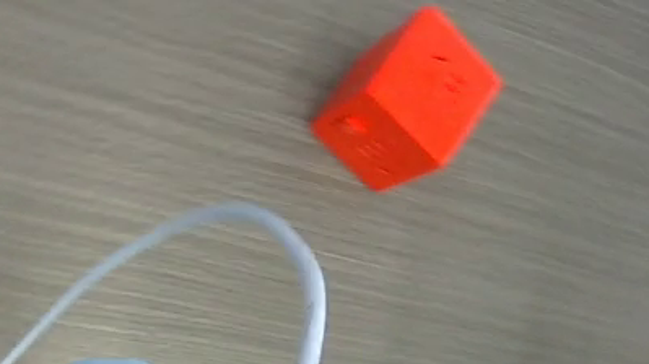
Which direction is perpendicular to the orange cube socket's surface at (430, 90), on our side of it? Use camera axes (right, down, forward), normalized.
[0.48, -0.22, -0.85]

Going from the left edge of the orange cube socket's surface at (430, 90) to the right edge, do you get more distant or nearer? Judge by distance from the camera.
More distant.

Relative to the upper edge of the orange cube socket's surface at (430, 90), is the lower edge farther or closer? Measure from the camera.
Closer.

